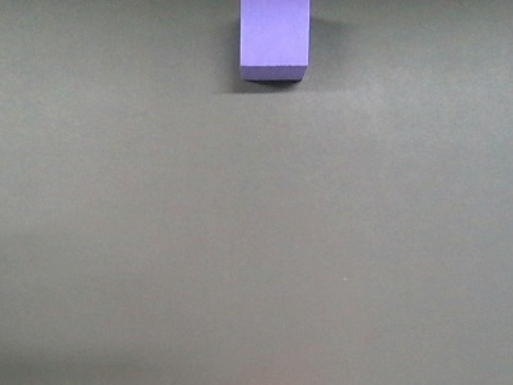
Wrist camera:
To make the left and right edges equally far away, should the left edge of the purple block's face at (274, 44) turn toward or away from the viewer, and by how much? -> Turn it 1 degree toward the viewer
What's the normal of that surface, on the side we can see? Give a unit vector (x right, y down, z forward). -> x=-0.04, y=0.03, z=-1.00
